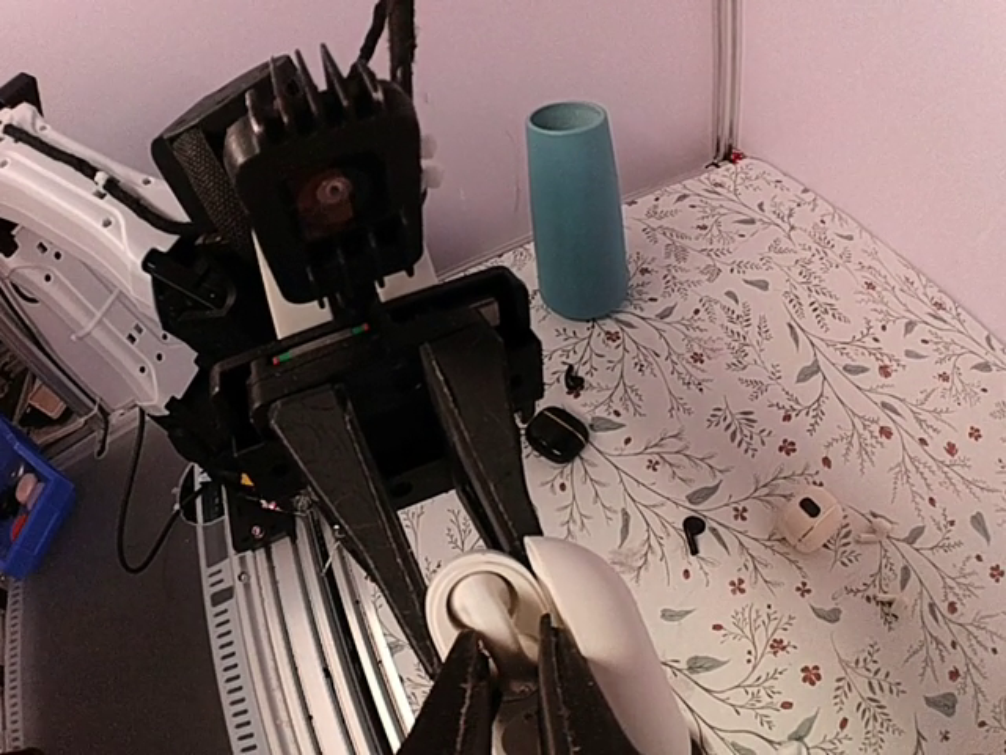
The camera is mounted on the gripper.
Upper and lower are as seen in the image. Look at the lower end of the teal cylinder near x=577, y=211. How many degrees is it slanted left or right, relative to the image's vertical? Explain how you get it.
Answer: Ends: lower x=587, y=320; upper x=564, y=102
Result: right by 6 degrees
